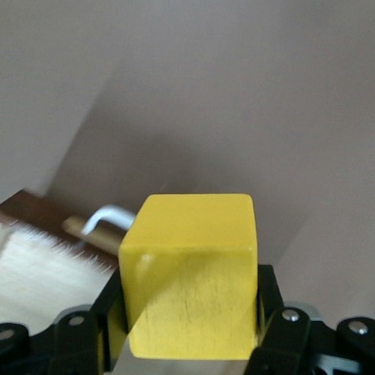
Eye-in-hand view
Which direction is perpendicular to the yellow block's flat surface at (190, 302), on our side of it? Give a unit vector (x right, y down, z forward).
x=-0.12, y=0.31, z=-0.94

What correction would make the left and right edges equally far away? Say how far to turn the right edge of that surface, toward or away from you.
turn it away from me by 7 degrees

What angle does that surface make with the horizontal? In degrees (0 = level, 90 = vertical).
8 degrees

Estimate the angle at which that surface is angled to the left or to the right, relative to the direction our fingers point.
to the left by 3 degrees

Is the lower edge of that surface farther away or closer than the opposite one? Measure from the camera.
farther away

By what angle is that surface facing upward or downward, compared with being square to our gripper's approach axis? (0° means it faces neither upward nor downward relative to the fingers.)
downward by 6 degrees

